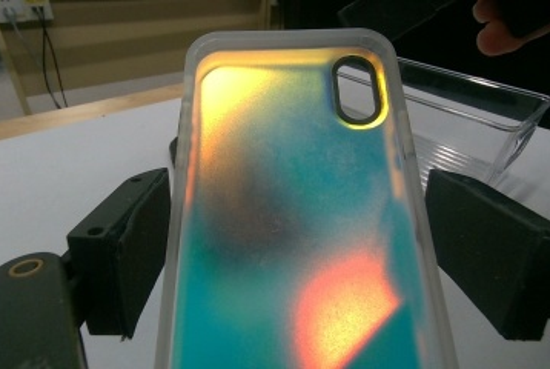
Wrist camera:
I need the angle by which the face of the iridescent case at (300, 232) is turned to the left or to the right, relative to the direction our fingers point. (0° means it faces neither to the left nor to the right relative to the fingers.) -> 1° to the left
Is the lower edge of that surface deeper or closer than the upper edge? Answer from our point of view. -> closer
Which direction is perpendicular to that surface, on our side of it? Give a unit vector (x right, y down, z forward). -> (0.02, -0.39, -0.92)
